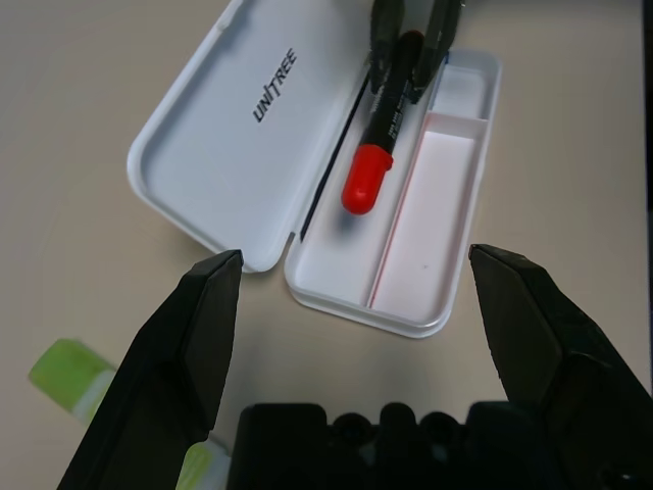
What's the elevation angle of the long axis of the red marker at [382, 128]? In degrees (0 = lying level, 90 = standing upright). 1°
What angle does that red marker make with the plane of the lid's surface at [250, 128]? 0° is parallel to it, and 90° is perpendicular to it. 1°
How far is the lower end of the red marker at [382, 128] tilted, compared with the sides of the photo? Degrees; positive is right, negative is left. -19
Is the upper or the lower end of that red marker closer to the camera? Lower
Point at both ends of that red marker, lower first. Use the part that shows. [353, 213] and [415, 31]
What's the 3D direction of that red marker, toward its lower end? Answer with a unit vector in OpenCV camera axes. x=-0.30, y=0.85, z=-0.43
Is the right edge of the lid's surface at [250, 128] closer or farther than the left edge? Farther
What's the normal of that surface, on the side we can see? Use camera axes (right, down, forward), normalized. x=0.80, y=0.01, z=-0.61
